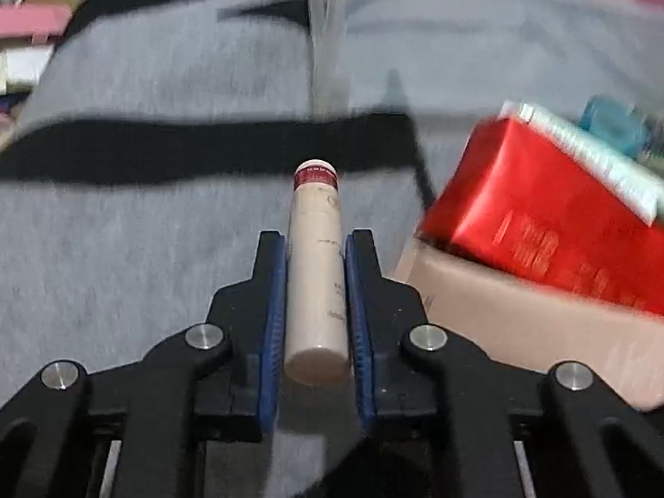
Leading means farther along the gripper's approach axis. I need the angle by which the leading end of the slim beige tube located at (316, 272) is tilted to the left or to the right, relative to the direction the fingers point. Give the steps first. Ends: upper (316, 159); lower (317, 384)
Axis, lower to upper (right, down, forward): x=-0.03, y=-0.62, z=0.78
Fingers: x=-0.04, y=-0.50, z=0.86
Result: 0 degrees.
